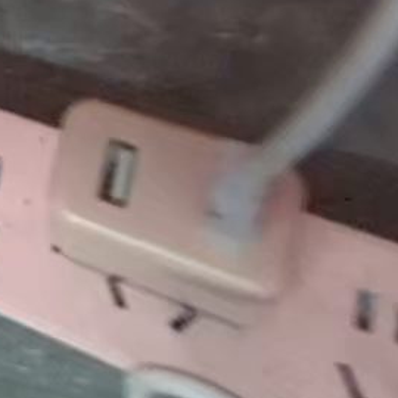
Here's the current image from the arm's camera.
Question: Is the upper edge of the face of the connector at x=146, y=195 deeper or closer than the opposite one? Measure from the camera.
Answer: deeper

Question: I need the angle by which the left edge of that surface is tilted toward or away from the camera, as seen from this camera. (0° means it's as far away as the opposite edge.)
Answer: toward the camera by 1°

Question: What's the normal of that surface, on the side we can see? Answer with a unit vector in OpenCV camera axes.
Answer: (0.04, -0.20, -0.98)

